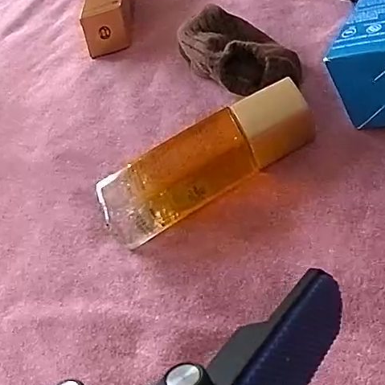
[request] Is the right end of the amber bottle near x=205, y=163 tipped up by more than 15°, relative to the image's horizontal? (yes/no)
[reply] Yes.
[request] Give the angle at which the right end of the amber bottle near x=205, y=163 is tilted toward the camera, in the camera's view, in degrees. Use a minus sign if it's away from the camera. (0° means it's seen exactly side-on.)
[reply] 3
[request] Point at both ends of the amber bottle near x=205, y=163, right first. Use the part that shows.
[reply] x=308, y=103 and x=107, y=227
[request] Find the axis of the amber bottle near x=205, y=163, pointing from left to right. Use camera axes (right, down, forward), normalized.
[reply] [0.86, -0.50, -0.09]
